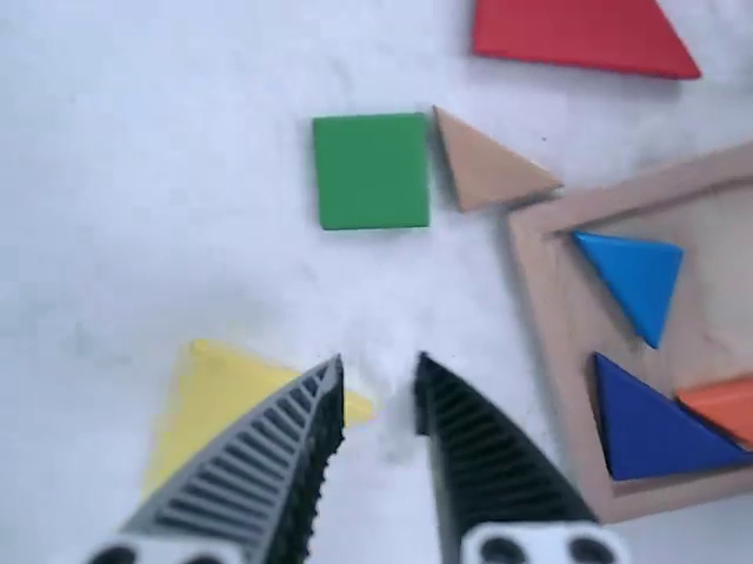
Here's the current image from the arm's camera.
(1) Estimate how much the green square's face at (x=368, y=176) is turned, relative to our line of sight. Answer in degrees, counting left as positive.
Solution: 5
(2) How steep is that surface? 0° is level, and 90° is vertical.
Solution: 1 degree.
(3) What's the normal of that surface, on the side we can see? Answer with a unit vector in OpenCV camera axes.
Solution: x=-0.07, y=0.22, z=-0.97
